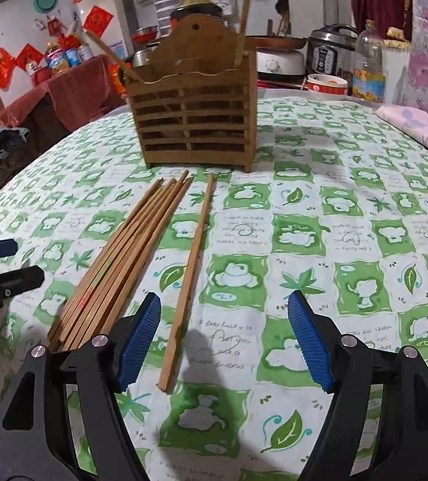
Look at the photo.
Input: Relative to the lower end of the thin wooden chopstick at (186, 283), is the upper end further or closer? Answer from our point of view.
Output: further
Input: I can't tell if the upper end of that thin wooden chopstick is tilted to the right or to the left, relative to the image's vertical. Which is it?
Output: right
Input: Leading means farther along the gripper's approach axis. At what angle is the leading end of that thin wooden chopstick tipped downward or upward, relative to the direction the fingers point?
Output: 32 deg up
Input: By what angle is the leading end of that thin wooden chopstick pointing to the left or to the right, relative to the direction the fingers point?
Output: 7 deg right
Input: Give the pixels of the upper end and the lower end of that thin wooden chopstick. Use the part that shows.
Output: (214, 175) and (163, 391)
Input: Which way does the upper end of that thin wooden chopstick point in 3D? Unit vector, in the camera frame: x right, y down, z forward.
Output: x=0.14, y=-0.74, z=0.66
